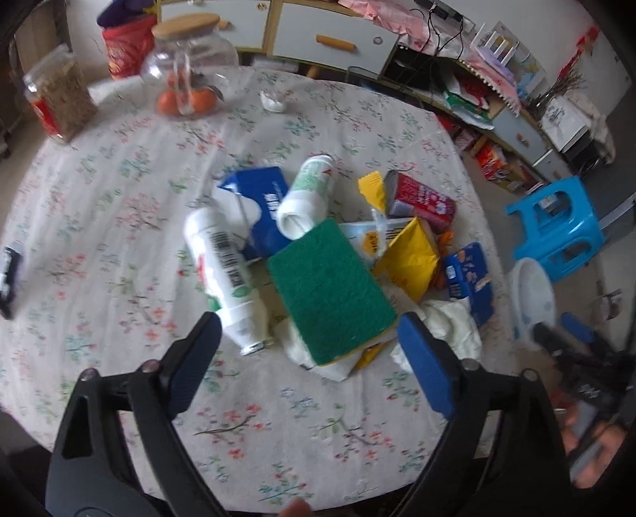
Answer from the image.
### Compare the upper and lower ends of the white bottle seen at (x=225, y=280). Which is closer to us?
The lower end.

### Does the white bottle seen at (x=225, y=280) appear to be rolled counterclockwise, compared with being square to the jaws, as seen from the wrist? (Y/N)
Y

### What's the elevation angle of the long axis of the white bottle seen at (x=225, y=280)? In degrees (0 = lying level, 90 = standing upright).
1 degree.

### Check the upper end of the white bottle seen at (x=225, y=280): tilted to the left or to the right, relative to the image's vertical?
To the left.

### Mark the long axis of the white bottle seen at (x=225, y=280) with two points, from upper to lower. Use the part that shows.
(x=196, y=209) and (x=260, y=349)

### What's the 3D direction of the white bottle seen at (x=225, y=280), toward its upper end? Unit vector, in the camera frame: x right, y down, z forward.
[-0.49, -0.86, 0.16]

